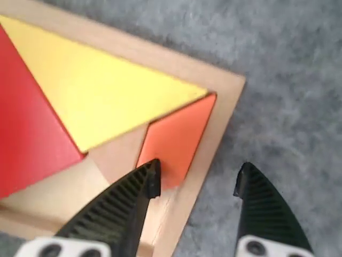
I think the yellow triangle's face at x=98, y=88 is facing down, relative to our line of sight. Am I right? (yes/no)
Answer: yes
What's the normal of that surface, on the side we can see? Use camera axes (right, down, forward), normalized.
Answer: x=-0.06, y=0.31, z=-0.95
